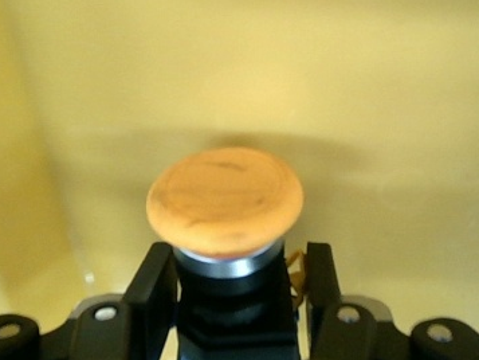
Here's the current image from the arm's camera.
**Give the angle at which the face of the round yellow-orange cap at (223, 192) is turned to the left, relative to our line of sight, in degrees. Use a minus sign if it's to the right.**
5

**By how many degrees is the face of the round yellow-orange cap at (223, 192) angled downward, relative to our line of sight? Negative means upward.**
-52

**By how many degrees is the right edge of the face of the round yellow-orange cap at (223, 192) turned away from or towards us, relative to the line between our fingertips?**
0 degrees

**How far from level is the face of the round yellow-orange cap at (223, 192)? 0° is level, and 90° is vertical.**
88 degrees

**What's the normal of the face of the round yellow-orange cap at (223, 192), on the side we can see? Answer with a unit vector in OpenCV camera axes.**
[-0.04, -0.80, -0.60]

